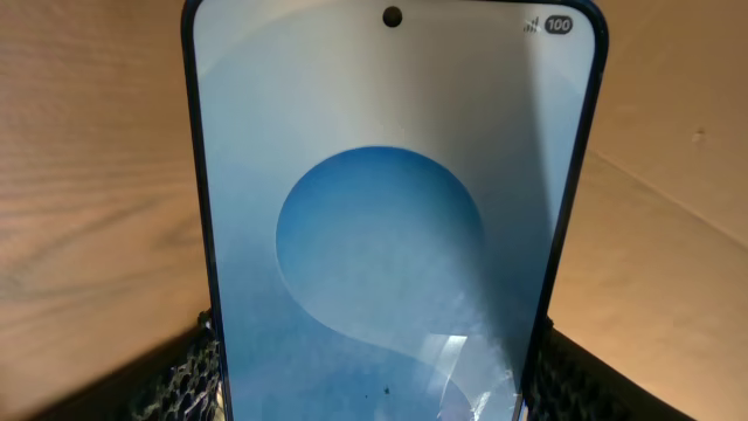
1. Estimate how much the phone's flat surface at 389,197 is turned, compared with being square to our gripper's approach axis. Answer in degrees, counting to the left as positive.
3
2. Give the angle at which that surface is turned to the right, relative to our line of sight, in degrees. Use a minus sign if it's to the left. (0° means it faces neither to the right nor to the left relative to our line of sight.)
-1
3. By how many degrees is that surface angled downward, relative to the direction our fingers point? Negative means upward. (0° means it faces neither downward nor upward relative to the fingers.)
-8
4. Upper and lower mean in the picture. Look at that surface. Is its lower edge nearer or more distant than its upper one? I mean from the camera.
more distant
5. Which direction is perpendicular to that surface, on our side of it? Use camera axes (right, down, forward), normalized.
(-0.05, 0.31, -0.95)
